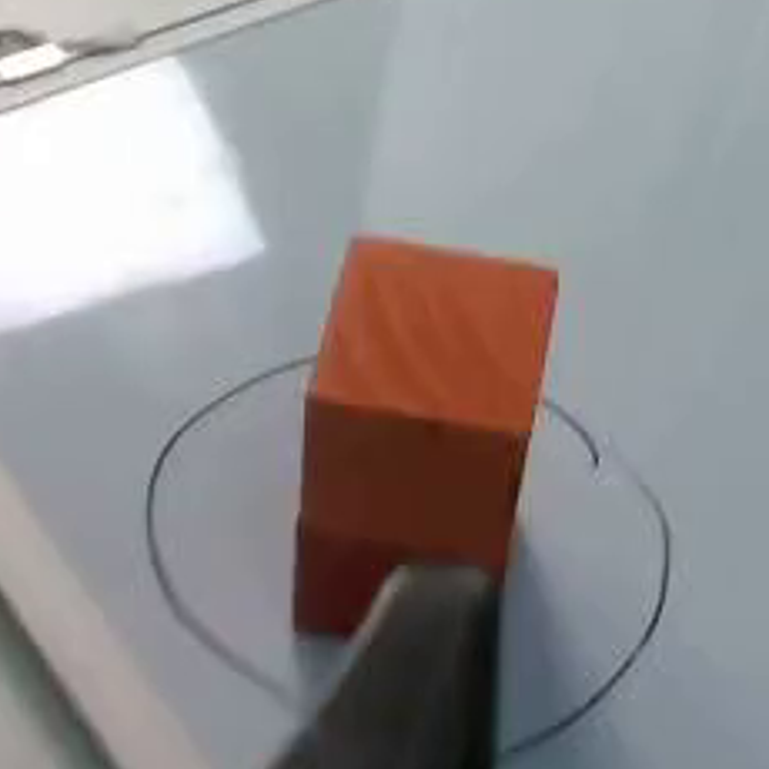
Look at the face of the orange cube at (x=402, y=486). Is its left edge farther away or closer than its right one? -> farther away
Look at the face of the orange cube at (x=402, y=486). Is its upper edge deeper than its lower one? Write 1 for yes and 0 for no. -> 0
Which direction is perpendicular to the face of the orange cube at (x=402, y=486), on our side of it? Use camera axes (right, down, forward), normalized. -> (-0.17, 0.79, -0.58)
